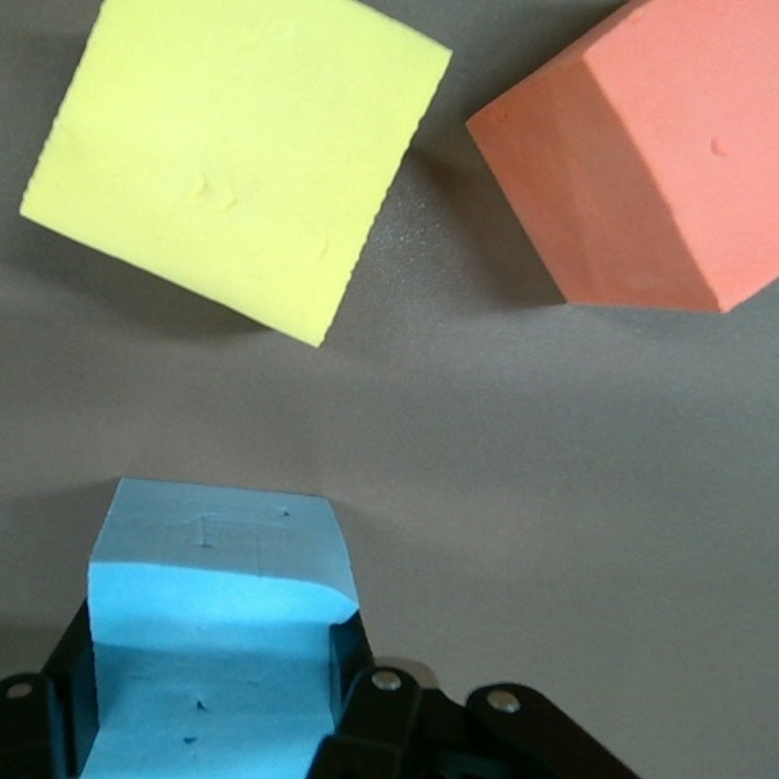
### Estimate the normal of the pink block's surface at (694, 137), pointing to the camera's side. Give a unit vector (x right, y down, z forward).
x=0.25, y=0.16, z=-0.95

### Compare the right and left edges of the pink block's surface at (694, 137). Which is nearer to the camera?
left

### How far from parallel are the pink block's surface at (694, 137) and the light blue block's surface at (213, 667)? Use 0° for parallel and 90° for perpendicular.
1 degree

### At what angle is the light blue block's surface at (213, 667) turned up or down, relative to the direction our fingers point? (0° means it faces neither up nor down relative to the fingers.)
down by 3 degrees

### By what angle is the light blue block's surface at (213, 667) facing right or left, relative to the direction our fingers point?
right by 2 degrees

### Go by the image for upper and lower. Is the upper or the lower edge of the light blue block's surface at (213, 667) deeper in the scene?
lower

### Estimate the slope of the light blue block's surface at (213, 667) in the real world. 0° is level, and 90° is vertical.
2 degrees

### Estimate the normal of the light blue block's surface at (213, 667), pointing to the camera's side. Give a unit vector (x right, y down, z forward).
x=0.24, y=0.17, z=-0.96

